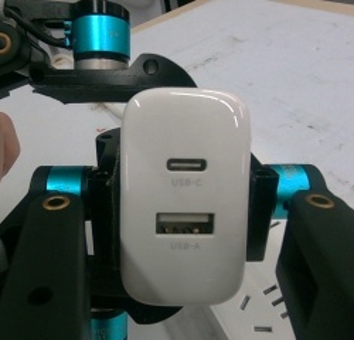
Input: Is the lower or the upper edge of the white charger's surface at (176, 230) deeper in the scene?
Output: lower
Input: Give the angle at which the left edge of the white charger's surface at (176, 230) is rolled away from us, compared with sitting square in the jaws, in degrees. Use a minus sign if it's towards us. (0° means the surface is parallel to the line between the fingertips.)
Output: -4
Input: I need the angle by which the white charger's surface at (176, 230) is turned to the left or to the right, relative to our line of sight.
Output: right by 11°
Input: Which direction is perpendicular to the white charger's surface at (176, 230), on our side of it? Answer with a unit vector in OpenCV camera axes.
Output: [0.18, 0.18, -0.97]
